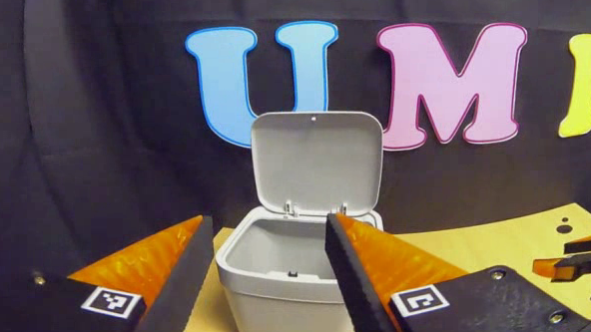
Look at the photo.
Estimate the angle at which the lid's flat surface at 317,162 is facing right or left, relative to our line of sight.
Left by 5 degrees.
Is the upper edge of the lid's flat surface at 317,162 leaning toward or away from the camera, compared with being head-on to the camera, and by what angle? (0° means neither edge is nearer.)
Toward by 28 degrees.
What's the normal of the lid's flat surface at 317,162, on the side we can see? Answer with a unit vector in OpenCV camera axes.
x=-0.15, y=0.47, z=-0.87
